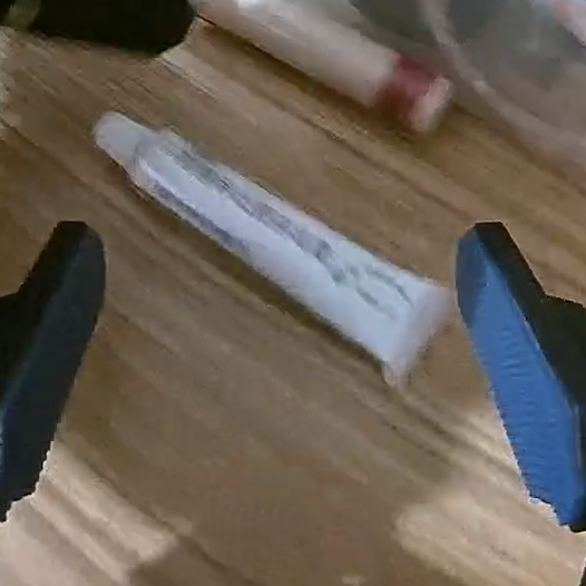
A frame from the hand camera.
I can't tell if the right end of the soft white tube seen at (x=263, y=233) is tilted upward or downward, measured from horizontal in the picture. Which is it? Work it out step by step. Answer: Ends: right (x=434, y=336); left (x=97, y=122)
Result: Downward.
